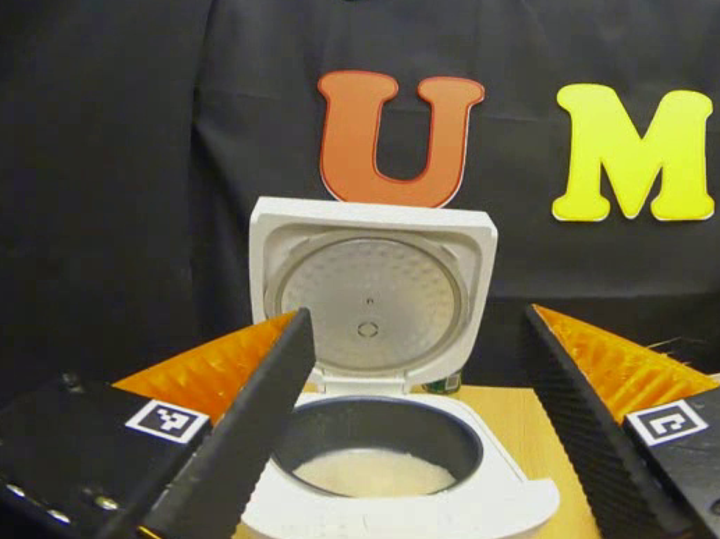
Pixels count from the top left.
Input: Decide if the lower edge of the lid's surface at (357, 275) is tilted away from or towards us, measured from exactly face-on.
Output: away
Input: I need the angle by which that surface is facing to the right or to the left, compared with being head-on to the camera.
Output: right by 6 deg
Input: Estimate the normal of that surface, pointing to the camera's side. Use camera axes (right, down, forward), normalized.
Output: x=0.09, y=0.54, z=-0.83
